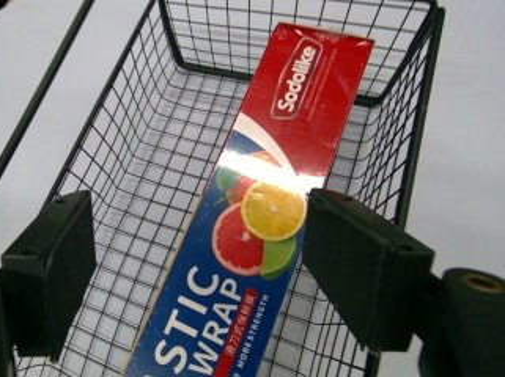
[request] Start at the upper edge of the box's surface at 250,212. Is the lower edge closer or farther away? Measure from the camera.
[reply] Closer.
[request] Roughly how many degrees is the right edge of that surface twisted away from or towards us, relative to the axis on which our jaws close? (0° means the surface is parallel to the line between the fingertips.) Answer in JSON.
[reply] {"direction": "towards", "degrees": 12}
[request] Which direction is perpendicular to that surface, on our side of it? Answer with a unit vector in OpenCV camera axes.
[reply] [0.02, -0.33, -0.94]
